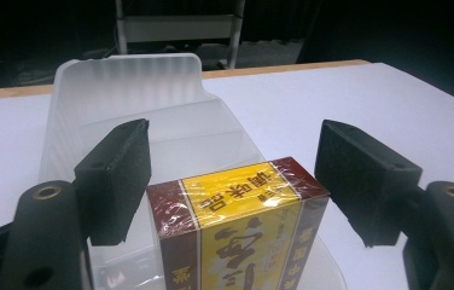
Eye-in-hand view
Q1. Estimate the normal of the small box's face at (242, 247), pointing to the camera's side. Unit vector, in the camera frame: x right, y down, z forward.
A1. (0.34, 0.45, -0.82)

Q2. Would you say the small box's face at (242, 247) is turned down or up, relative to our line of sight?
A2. down

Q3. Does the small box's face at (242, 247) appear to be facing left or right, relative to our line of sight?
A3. right

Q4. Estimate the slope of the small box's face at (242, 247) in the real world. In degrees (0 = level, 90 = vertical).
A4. 77°

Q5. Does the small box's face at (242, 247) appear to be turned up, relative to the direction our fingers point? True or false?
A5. false

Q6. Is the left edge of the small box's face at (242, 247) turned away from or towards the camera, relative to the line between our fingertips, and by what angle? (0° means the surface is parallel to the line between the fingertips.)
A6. 18° towards

